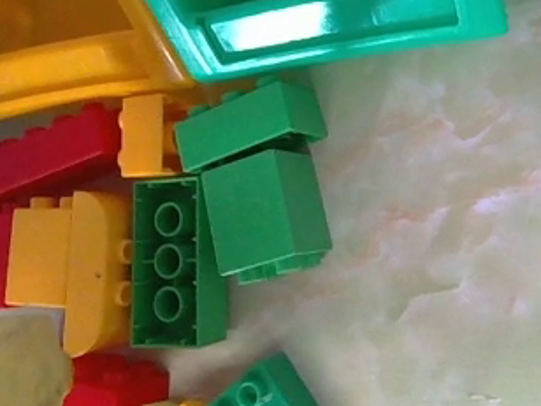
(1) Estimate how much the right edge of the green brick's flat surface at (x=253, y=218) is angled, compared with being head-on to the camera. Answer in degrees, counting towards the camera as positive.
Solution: 30
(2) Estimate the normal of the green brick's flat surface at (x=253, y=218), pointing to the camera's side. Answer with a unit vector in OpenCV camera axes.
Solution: (-0.49, -0.03, -0.87)
